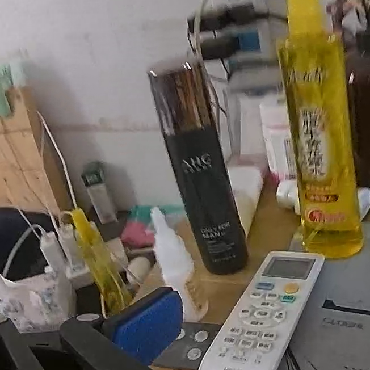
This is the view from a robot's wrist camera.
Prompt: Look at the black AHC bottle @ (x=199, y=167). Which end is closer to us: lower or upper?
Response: Upper.

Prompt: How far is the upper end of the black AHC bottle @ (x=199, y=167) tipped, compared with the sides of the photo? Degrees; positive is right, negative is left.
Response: -14

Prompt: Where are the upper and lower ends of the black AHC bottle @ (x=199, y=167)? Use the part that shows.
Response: (x=174, y=58) and (x=230, y=274)

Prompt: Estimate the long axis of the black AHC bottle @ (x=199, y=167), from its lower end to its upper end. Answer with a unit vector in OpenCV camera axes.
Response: x=-0.26, y=-0.87, z=-0.43

